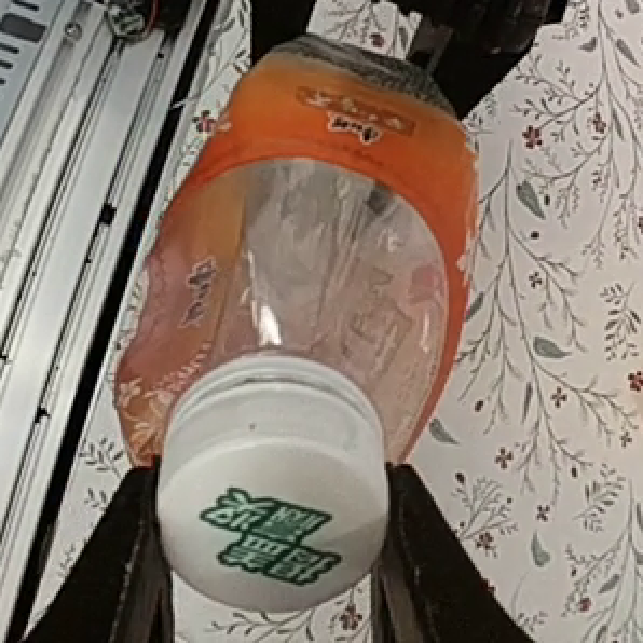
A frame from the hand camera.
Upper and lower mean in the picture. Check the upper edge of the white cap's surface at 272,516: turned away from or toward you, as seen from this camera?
toward
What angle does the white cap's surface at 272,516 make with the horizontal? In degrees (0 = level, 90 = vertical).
34 degrees
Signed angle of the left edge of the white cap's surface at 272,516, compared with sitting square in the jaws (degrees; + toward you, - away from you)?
-1
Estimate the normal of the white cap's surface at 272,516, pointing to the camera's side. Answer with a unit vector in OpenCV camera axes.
(0.06, 0.40, -0.92)
